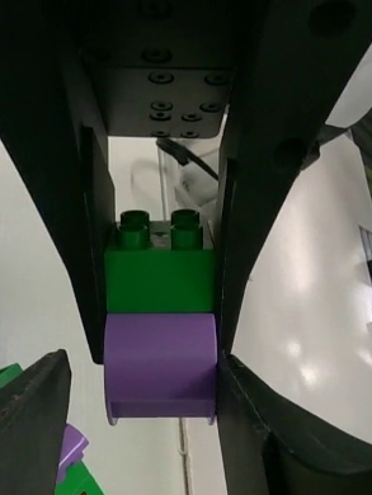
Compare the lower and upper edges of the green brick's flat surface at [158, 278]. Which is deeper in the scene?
lower
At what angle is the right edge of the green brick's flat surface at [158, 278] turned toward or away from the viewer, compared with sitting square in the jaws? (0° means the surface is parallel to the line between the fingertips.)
2 deg toward
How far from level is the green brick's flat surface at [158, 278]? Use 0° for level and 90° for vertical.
62 deg
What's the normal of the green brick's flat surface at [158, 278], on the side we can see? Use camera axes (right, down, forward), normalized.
x=0.02, y=0.28, z=-0.96
